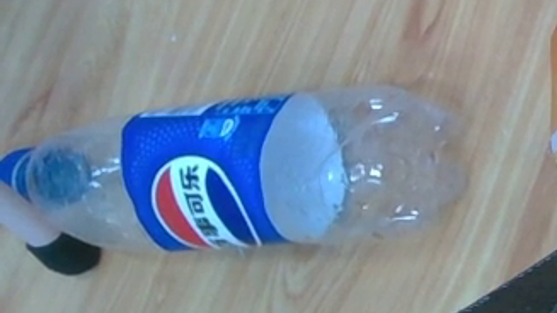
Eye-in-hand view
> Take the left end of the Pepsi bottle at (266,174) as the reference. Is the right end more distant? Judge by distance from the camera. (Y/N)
N
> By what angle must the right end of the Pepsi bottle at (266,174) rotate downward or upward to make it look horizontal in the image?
turn it down by 5 degrees
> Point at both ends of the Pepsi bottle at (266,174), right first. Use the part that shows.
(463,157) and (1,198)
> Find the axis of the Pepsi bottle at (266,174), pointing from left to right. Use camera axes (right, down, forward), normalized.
x=0.71, y=-0.07, z=-0.70
